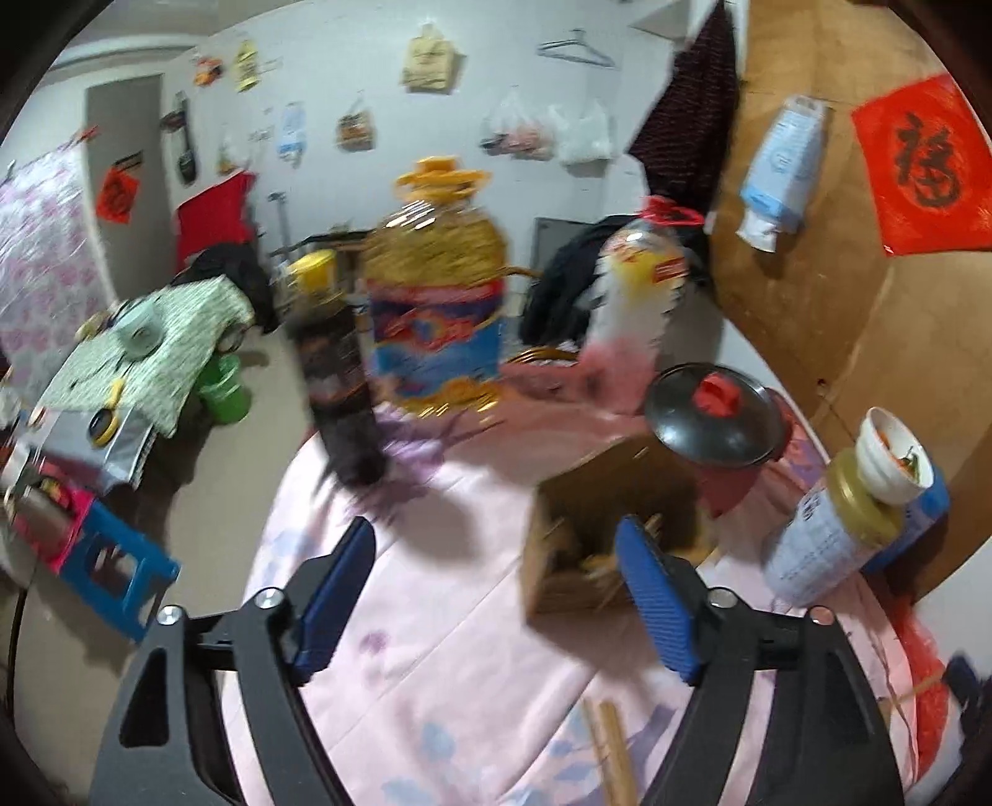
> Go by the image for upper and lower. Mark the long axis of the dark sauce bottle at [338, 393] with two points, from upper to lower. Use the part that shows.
[316, 300] and [366, 485]
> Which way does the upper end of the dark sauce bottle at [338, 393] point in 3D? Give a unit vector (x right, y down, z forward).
x=0.05, y=-0.76, z=-0.65
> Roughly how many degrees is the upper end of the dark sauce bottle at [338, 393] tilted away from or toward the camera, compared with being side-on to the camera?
Toward the camera by 39°.
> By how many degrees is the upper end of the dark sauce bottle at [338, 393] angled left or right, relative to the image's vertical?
Left by 15°.
